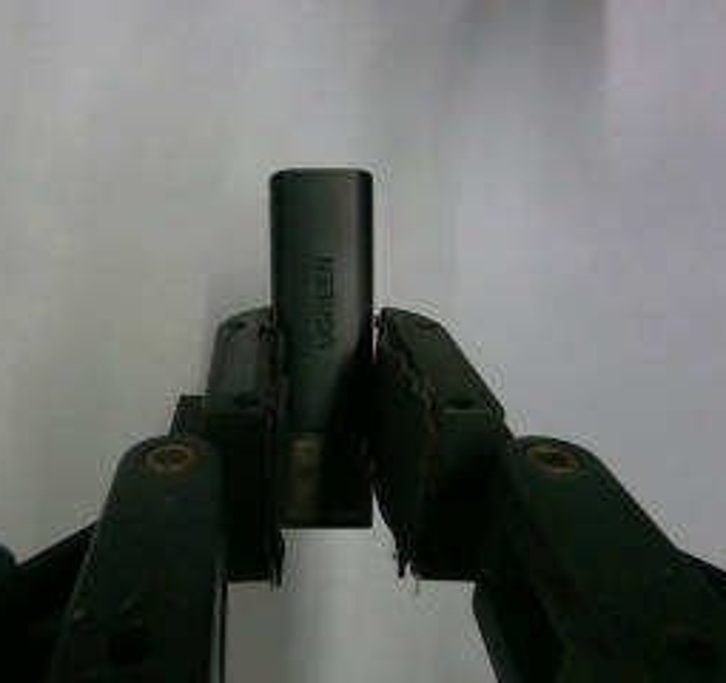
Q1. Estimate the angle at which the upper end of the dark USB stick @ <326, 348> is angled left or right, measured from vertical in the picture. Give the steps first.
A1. Ends: upper <326, 170>; lower <327, 526>
Result: 0°

